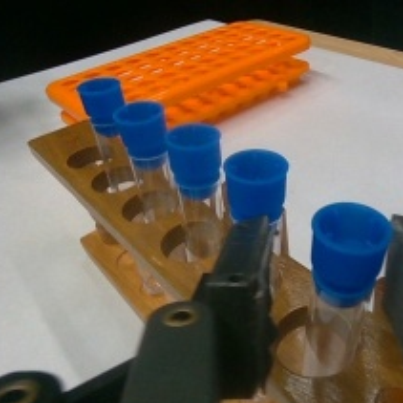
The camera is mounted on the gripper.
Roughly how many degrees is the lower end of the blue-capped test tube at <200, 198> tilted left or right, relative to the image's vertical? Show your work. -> Ends: lower <206, 270>; upper <193, 123>
Result: Right by 5°.
